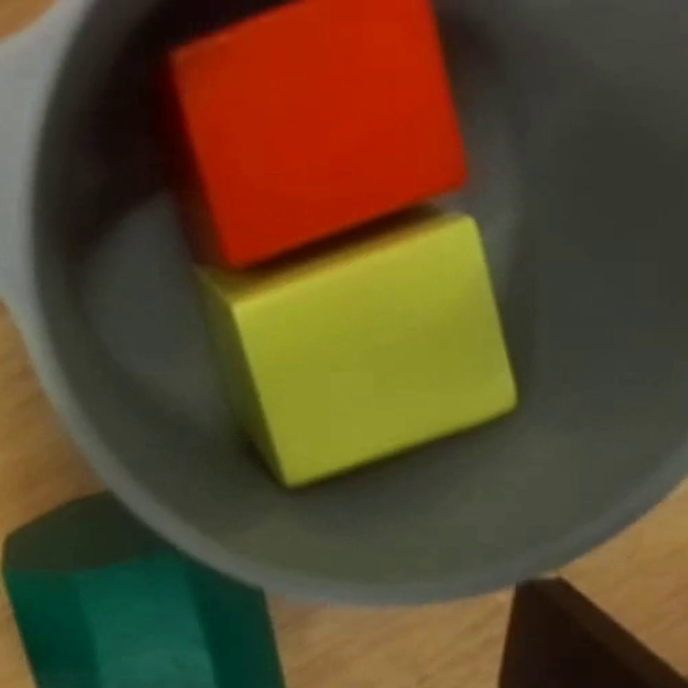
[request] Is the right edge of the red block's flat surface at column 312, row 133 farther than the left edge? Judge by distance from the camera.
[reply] Yes.
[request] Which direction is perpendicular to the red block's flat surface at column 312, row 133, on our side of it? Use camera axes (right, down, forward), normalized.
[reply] x=0.24, y=0.13, z=-0.96
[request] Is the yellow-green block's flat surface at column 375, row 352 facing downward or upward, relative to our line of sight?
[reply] Down.
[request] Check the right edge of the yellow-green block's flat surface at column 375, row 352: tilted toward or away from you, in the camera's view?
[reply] Away.
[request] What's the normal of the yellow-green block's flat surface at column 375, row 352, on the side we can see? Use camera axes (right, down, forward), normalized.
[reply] x=0.27, y=0.19, z=-0.94
